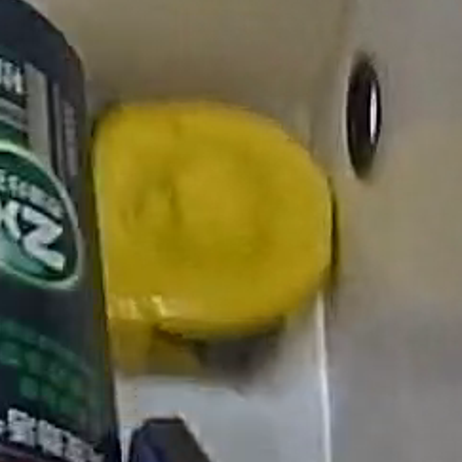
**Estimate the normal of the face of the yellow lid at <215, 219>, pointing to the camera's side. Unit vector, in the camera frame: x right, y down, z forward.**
x=0.13, y=-0.41, z=-0.90

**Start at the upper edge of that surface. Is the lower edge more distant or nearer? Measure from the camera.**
nearer

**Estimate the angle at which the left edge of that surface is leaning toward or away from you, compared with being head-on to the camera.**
8° toward

